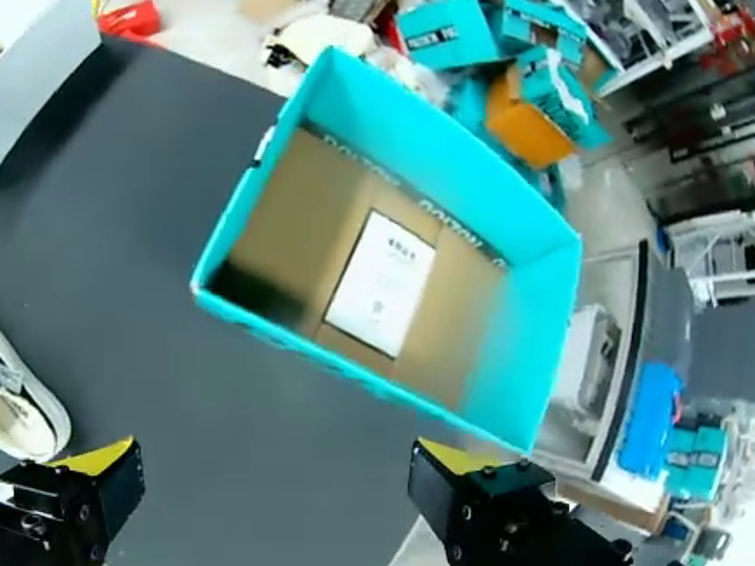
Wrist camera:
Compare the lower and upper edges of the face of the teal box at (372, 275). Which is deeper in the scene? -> The upper edge.
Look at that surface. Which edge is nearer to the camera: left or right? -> The left edge.
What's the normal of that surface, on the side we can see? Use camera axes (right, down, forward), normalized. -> x=0.45, y=-0.12, z=-0.89
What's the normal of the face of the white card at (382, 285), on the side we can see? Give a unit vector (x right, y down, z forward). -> x=0.44, y=-0.13, z=-0.89
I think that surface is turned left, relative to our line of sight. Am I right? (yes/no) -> No.
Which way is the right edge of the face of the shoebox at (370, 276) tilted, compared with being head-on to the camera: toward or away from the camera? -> Away from the camera.
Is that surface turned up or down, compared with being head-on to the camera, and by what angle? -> Up by 9°.
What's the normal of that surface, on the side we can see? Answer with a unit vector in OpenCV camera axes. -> x=0.45, y=-0.12, z=-0.89
